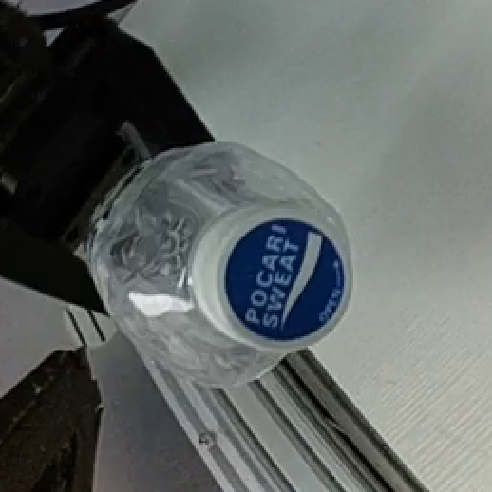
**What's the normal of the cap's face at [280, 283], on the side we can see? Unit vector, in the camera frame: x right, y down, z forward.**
x=0.17, y=0.13, z=-0.98

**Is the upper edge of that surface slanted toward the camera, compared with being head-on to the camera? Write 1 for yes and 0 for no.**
1

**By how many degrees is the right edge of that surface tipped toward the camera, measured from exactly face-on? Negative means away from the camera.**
-13

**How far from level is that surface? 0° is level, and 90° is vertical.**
51 degrees

